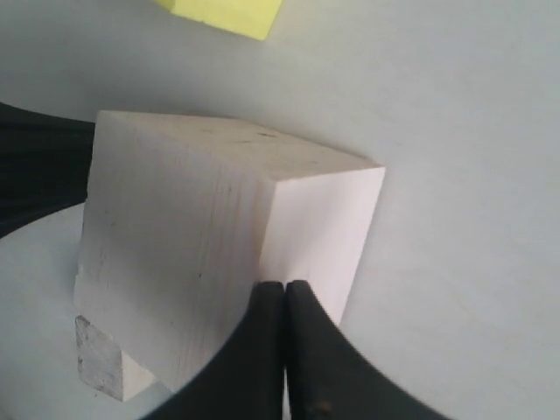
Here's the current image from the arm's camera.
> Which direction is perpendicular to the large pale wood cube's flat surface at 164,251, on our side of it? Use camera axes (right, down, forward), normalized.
[-0.56, 0.10, -0.82]
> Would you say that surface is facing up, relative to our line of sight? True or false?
False
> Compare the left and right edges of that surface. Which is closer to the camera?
Right
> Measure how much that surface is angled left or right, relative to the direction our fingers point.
36° left
